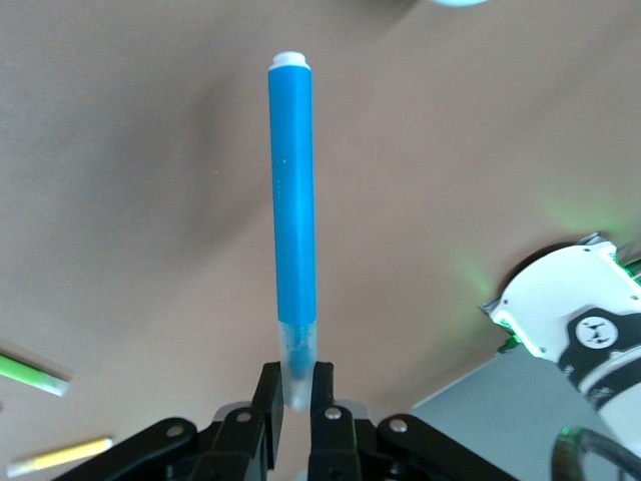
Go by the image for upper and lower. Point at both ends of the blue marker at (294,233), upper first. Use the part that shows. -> (291,52) and (298,410)
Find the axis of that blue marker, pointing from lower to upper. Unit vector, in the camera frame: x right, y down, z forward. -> (0.00, -0.96, -0.27)
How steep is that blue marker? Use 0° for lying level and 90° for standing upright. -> 26 degrees
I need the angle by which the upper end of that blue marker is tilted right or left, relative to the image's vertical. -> left by 1 degree
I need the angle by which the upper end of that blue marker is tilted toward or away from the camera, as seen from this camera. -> toward the camera by 18 degrees
